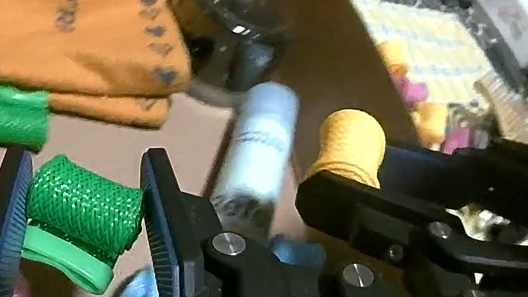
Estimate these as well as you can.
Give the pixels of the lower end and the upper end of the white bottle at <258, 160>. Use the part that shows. <234, 235> and <277, 83>
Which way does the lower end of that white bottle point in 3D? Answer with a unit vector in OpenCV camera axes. (-0.19, 0.74, -0.64)
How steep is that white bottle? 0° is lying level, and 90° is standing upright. 0 degrees
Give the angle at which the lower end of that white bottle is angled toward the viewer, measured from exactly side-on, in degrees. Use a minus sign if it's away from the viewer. 40
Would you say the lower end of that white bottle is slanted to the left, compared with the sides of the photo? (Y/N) Y
